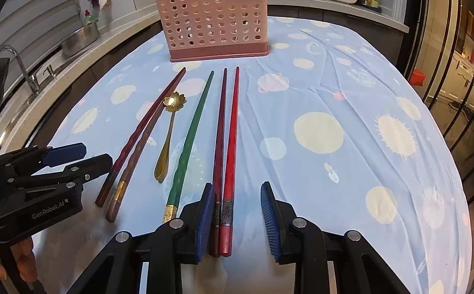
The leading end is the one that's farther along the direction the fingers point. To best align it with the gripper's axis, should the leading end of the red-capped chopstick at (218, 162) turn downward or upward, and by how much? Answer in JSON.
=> {"turn": "down", "degrees": 35}
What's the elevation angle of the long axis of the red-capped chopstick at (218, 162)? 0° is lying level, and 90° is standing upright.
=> 1 degree
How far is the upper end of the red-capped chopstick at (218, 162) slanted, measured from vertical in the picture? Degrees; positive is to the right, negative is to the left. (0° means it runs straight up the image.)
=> 3
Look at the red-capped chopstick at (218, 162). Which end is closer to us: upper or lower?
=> Lower
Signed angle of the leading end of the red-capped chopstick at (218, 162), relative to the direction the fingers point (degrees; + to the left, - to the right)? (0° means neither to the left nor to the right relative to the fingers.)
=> 1
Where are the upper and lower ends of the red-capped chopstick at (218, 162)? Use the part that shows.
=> (225, 68) and (215, 256)
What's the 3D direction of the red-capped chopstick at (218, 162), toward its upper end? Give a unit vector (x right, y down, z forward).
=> x=-0.01, y=-0.78, z=0.63
